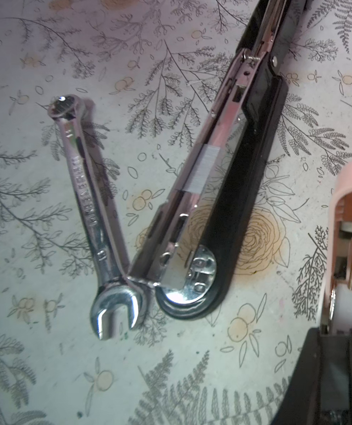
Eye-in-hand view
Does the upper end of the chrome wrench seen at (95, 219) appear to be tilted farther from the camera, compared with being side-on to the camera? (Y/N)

Y

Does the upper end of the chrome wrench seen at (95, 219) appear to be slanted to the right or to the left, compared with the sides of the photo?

To the left

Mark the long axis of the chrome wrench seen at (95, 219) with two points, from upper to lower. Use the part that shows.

(59, 94) and (127, 331)

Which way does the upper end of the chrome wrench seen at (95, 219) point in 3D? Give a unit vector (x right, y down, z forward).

(-0.29, -0.80, 0.52)

